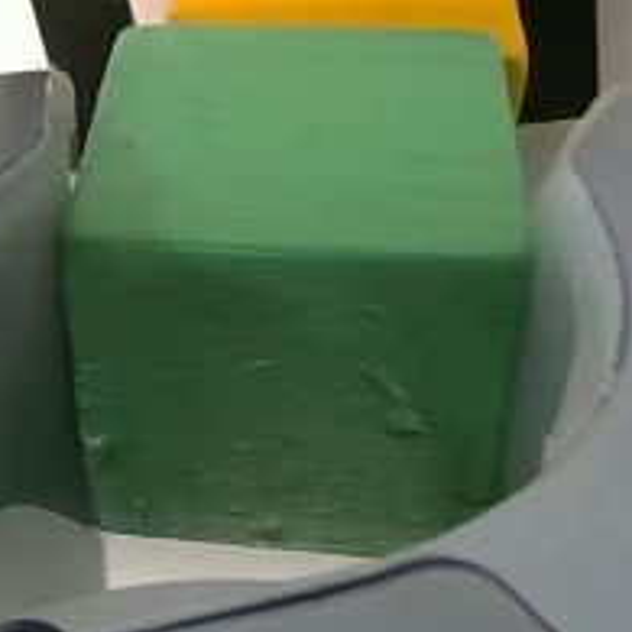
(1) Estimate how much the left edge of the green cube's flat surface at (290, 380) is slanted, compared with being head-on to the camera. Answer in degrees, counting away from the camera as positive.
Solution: 5
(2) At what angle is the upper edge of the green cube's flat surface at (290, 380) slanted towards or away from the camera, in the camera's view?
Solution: 36 degrees towards
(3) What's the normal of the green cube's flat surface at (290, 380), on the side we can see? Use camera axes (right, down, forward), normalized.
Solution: (-0.05, 0.55, -0.84)
